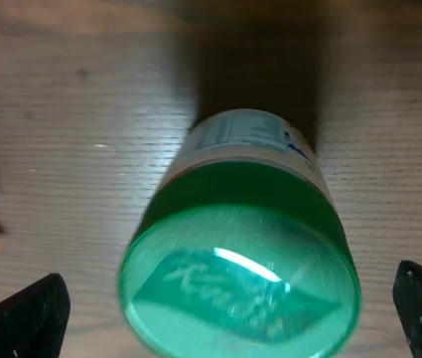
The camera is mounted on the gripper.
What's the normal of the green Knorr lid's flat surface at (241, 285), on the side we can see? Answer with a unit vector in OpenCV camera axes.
x=-0.12, y=0.42, z=-0.90
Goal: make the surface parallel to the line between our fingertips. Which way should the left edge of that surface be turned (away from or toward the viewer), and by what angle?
turn it 5 degrees toward the viewer
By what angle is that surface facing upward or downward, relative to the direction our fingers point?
1 degree downward
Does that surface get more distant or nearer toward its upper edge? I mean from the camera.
nearer
